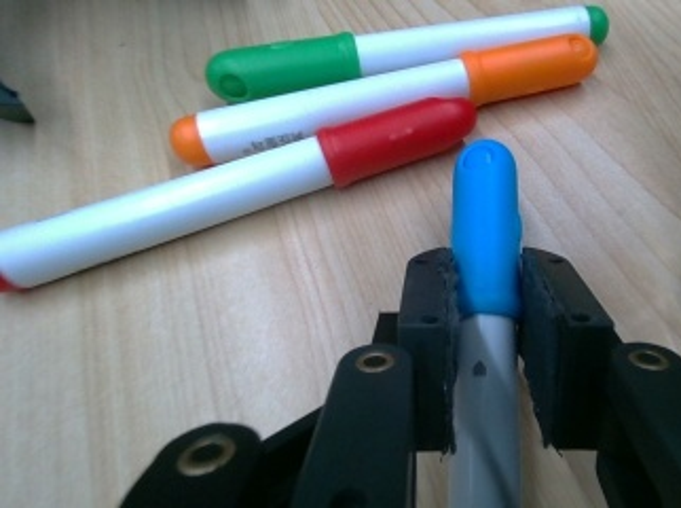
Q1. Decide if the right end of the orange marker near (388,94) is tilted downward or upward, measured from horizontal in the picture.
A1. Upward.

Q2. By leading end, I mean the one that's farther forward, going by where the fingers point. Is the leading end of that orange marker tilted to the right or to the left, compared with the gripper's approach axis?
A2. To the right.

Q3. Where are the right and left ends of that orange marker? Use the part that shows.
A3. (597,50) and (171,141)

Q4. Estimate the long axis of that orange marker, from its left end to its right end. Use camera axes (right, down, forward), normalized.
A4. x=0.96, y=-0.27, z=-0.04

